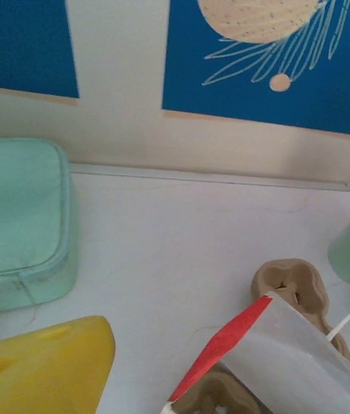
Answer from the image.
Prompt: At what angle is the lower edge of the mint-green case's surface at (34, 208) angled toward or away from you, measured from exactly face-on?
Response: Toward me by 37 degrees

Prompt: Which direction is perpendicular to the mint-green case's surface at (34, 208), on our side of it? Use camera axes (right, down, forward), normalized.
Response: x=0.10, y=-0.60, z=-0.79

